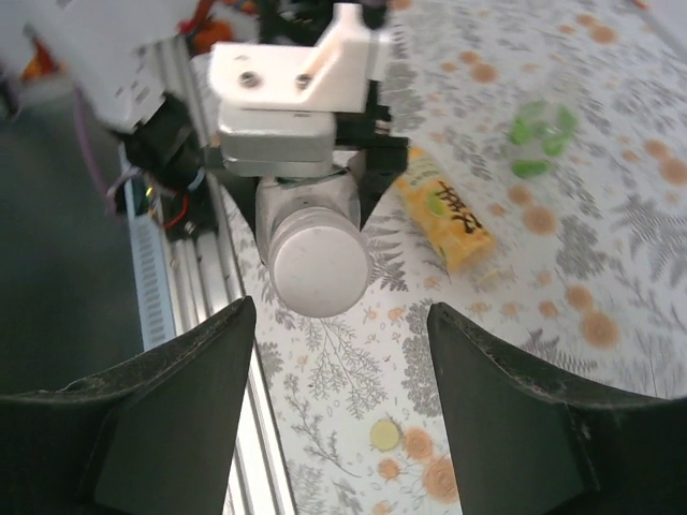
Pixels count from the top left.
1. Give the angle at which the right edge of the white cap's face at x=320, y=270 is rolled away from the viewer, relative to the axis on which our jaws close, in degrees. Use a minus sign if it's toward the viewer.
8
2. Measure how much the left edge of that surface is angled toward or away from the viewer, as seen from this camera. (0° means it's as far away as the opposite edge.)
toward by 5 deg
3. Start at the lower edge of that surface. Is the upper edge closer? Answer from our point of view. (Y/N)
Y
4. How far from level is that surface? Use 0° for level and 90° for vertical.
42 deg
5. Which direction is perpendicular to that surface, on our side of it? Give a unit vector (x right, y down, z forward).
[0.14, 0.27, -0.95]
